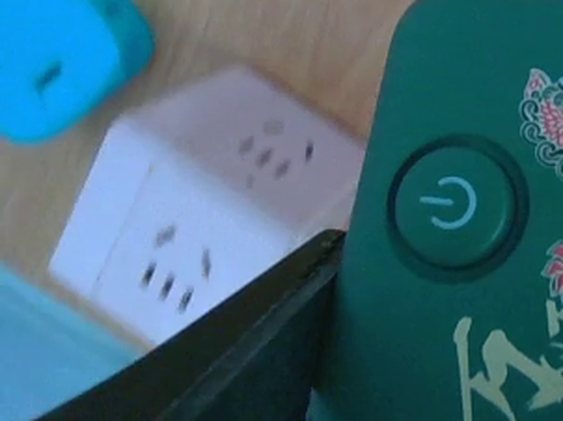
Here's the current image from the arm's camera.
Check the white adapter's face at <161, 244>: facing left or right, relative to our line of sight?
Left
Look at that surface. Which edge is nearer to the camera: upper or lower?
Upper
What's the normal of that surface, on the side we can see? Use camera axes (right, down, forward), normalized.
[-0.51, 0.41, -0.76]
